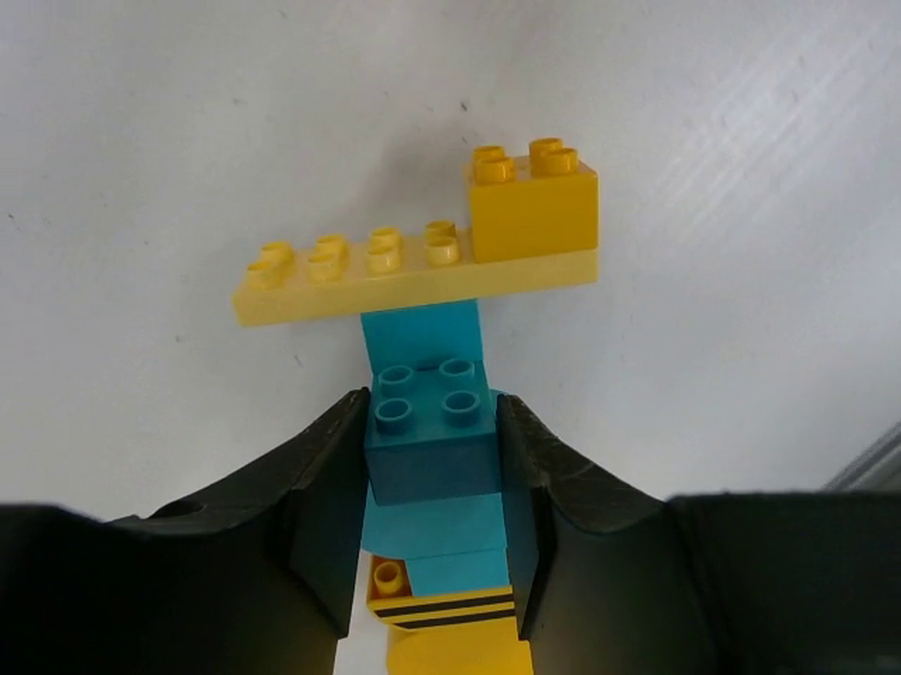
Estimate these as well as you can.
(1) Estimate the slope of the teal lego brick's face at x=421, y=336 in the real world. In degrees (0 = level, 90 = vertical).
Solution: 6 deg
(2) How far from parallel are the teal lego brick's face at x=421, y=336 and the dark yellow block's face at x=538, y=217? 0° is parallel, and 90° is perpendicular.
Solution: 11 deg
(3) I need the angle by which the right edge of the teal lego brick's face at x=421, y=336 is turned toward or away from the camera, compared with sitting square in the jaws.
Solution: 3 deg away
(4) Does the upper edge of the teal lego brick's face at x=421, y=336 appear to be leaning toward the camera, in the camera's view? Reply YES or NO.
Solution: YES
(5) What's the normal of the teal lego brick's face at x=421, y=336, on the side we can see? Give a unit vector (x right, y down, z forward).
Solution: x=0.05, y=0.28, z=-0.96
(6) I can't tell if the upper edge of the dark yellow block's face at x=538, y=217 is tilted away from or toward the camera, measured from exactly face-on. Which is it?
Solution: toward
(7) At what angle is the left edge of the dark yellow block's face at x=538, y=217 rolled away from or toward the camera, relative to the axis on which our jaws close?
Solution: 3 deg toward
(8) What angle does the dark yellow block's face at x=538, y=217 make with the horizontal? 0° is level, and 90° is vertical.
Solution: 6 deg
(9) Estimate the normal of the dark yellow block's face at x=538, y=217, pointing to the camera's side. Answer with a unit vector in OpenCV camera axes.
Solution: x=0.04, y=0.46, z=-0.89
